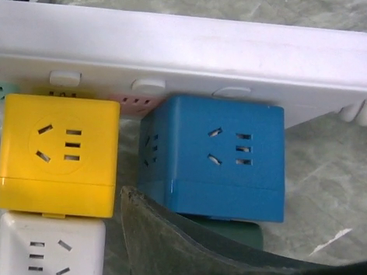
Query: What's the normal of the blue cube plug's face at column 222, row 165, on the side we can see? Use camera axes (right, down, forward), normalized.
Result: [0.38, -0.17, -0.91]
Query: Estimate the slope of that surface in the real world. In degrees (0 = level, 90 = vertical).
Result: 24°
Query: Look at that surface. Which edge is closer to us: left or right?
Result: The left edge
